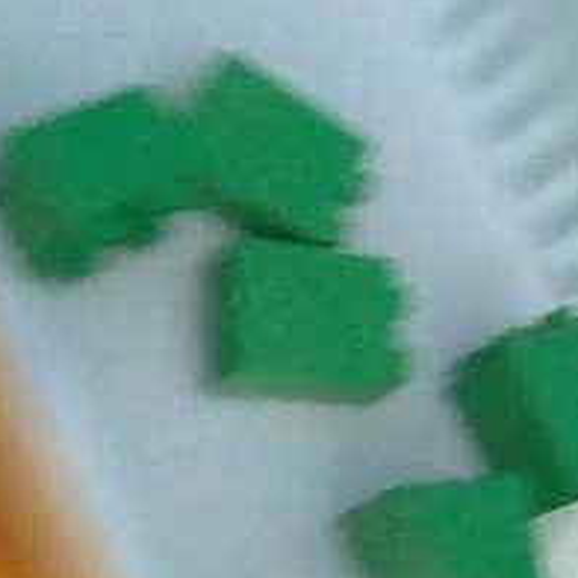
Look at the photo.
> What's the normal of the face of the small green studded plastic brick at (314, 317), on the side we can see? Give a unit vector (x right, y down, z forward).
(0.39, -0.32, -0.86)
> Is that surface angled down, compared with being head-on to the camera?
No
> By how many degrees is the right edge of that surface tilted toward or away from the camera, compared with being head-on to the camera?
25° away
